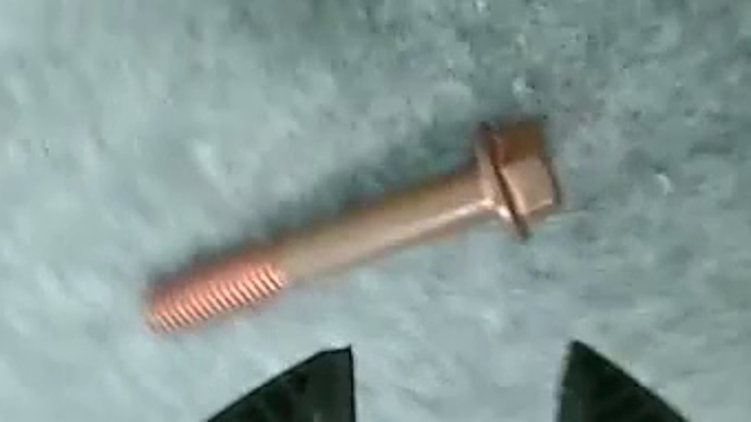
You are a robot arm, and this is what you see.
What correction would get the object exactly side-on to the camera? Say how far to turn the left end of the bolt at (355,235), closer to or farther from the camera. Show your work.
Ends: left (144,315); right (559,158)
Axis, right to left (right, down, forward): (-0.90, 0.34, 0.28)
Result: turn it closer to the camera by 19 degrees
